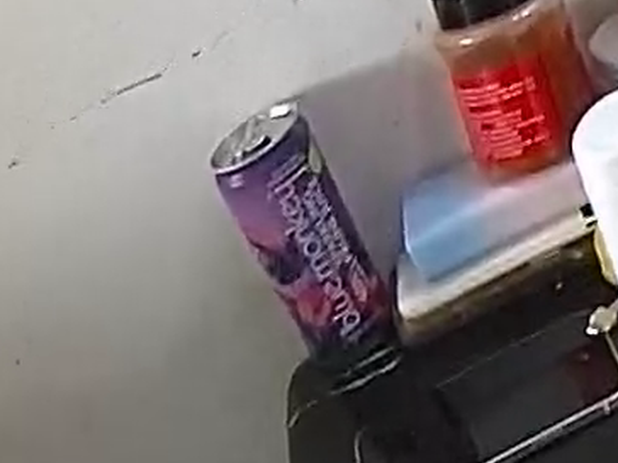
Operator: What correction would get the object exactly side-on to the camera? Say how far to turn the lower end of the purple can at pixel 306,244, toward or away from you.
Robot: turn it 27° toward me
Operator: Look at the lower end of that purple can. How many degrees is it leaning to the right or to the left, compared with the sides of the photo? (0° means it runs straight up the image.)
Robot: 24° to the right
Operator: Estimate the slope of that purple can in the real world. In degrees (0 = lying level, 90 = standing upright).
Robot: 86°
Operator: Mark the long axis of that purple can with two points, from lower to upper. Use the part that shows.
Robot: 366,370 and 253,117
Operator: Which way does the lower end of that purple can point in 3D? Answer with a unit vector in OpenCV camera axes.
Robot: x=0.42, y=0.80, z=0.44
